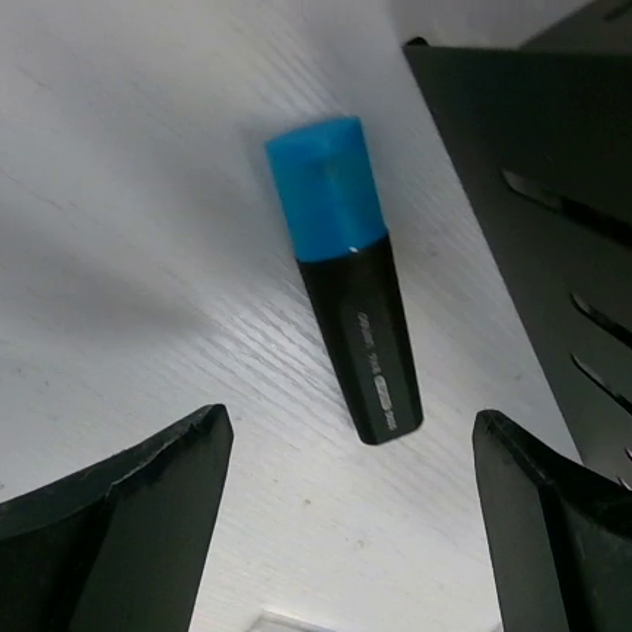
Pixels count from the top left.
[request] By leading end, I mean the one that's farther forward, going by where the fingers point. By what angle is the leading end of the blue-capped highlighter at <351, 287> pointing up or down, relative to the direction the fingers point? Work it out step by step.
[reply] Ends: upper <310, 124>; lower <389, 441>
Axis, lower to upper (right, down, forward): (-0.25, -0.85, -0.47)
Fingers: (0.07, -0.73, 0.68)
Result: Up by 73°.
